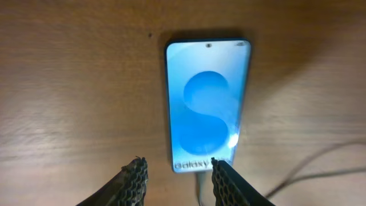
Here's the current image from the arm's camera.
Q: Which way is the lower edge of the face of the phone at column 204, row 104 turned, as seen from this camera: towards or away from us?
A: Away.
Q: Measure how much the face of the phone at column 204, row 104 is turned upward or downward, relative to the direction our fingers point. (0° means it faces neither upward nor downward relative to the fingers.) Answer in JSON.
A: {"direction": "down", "degrees": 4}
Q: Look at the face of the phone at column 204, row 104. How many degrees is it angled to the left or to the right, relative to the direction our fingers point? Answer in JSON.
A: {"direction": "right", "degrees": 7}
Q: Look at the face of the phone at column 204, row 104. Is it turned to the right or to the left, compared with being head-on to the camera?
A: Right.
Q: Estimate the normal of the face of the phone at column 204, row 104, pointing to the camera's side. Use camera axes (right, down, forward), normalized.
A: [0.11, 0.50, -0.86]
